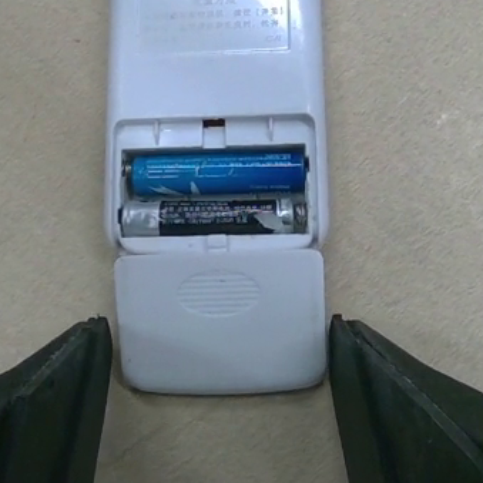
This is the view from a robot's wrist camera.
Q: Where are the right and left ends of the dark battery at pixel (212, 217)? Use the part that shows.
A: (305, 216) and (118, 219)
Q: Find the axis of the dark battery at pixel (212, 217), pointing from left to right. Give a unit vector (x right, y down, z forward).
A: [1.00, -0.01, -0.08]
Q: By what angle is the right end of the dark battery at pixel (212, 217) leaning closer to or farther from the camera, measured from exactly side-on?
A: Closer by 7°.
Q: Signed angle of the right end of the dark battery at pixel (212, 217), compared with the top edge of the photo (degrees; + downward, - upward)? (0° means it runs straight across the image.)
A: -1
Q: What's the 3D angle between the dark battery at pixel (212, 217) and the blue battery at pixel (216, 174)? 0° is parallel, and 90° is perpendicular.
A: 2°.
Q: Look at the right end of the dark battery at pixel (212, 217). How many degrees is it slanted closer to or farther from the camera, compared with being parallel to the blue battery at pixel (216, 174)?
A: Closer by 2°.
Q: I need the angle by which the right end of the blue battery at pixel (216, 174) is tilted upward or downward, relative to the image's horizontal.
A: Up by 2°.
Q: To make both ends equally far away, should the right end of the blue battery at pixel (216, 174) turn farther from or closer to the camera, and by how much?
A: Turn it farther from the camera by 5°.
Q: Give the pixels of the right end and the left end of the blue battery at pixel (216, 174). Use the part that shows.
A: (305, 171) and (126, 176)
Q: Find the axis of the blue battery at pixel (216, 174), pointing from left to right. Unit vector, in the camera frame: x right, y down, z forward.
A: [1.00, -0.02, -0.04]
